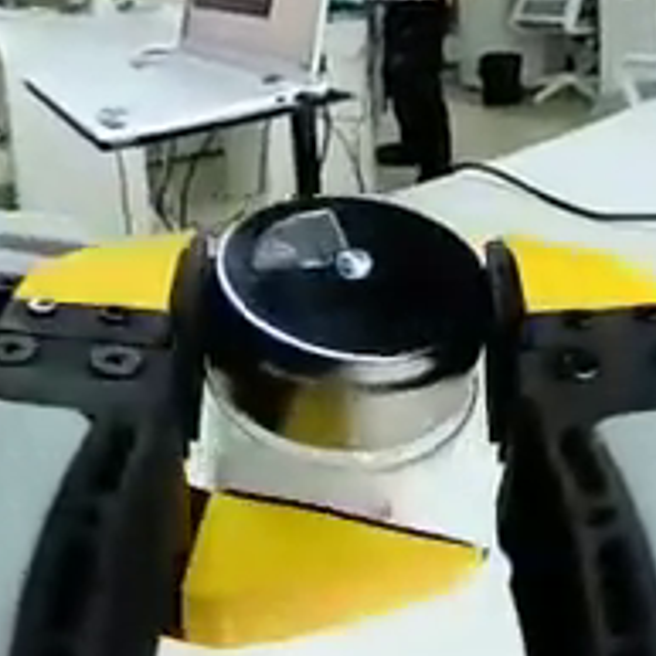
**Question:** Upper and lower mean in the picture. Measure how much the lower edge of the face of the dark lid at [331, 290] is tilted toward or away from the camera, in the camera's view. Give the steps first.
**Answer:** Normal (right, down, forward): x=0.05, y=-0.67, z=-0.74
Result: Toward by 45°.

